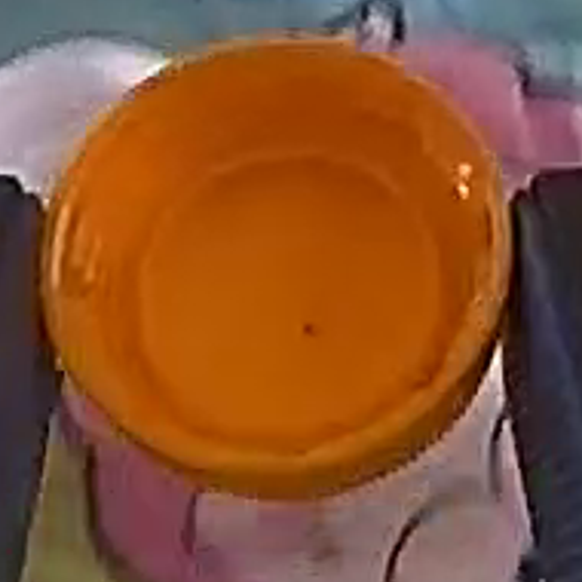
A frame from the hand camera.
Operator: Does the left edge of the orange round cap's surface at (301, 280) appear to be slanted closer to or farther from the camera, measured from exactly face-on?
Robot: farther
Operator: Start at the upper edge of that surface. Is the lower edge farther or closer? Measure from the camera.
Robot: closer
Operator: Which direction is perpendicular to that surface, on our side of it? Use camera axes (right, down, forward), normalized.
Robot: x=-0.16, y=-0.25, z=-0.96
